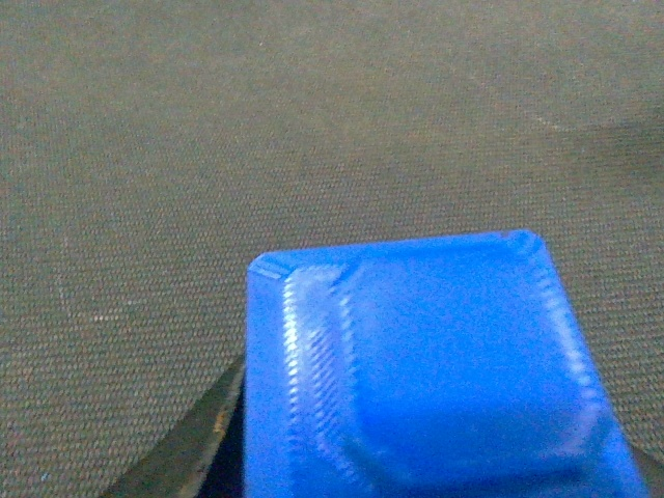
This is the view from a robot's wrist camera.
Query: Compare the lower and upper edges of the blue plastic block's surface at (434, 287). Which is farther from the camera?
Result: Upper
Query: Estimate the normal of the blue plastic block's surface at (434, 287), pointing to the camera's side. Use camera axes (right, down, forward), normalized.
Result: (-0.01, -0.48, -0.88)
